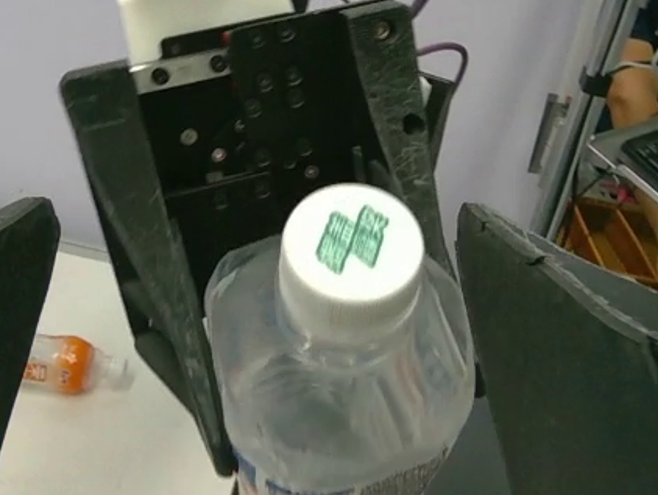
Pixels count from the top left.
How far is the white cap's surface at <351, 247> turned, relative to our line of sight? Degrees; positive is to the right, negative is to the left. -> 3
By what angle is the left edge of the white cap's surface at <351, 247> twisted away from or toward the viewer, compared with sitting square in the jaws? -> Away from the viewer by 2°
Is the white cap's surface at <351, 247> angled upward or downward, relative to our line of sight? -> Upward
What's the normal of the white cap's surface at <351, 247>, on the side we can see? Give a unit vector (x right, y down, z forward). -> [0.02, -0.47, -0.88]
